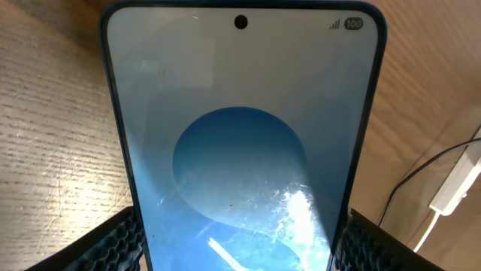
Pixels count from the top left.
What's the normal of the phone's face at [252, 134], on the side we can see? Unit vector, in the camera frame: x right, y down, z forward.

(-0.04, 0.36, -0.93)

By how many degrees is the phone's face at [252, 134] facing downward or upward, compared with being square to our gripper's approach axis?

up by 5°

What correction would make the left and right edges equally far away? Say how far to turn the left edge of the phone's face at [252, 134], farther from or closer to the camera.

0°

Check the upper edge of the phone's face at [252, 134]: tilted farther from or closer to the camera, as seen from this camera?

closer

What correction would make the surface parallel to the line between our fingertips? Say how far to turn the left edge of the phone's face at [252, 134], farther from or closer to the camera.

turn it closer to the camera by 2°

